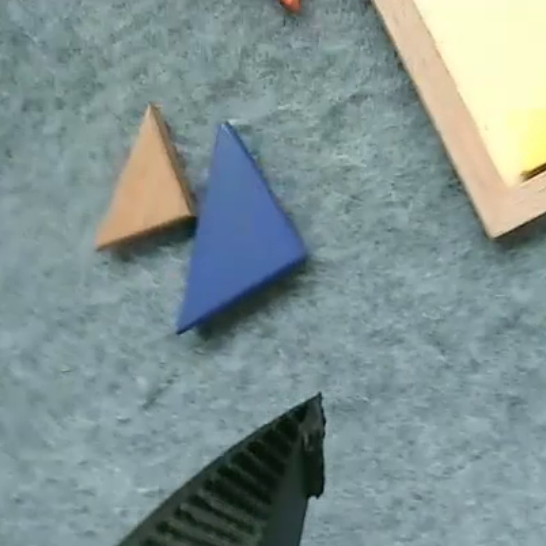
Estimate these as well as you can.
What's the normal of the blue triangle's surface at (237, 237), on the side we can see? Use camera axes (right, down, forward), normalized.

(-0.27, 0.01, -0.96)

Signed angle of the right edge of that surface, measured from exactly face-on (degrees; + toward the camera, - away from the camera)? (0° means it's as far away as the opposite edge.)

19

